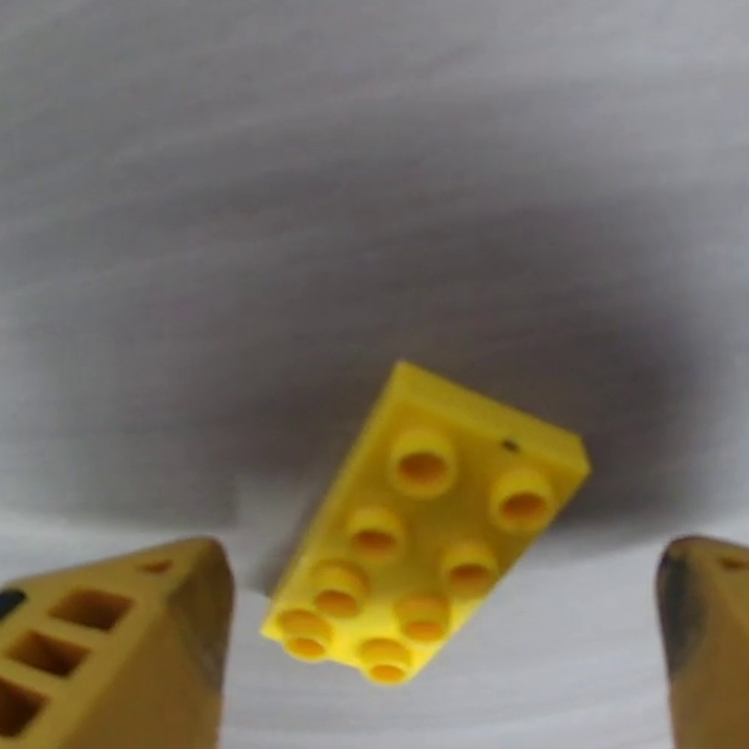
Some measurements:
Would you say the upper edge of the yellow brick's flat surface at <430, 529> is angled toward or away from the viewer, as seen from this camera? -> toward
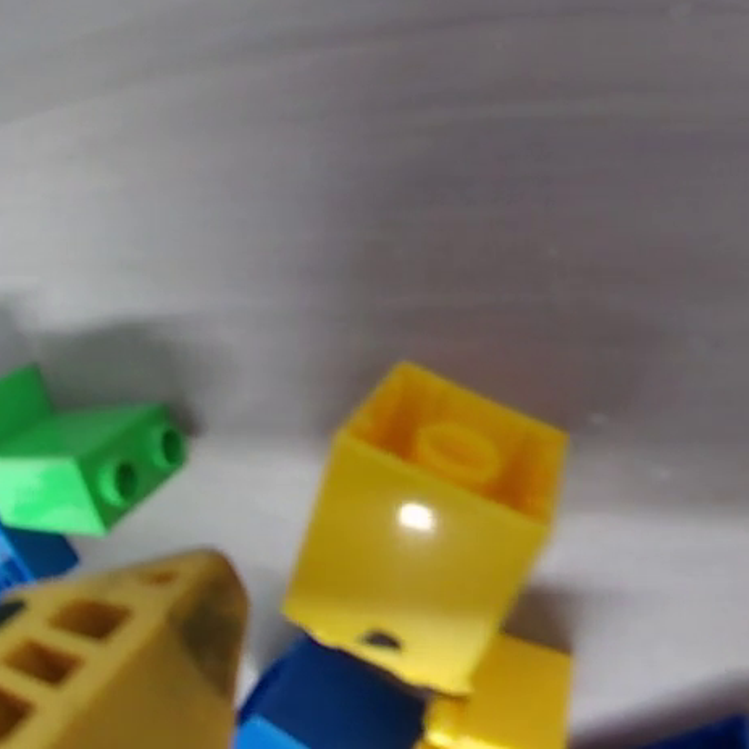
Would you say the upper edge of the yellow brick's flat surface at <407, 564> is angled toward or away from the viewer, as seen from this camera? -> toward
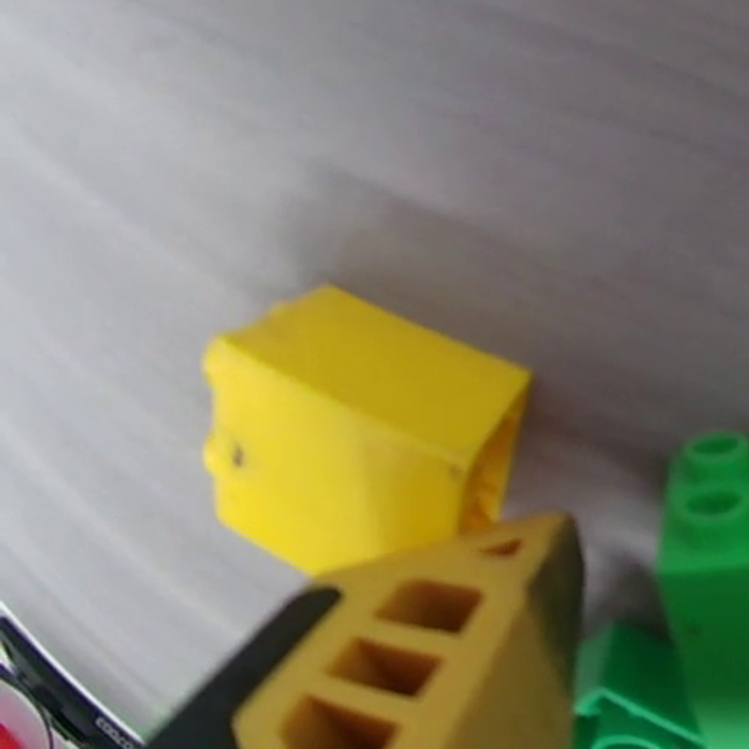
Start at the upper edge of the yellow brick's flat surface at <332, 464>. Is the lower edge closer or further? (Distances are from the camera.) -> further
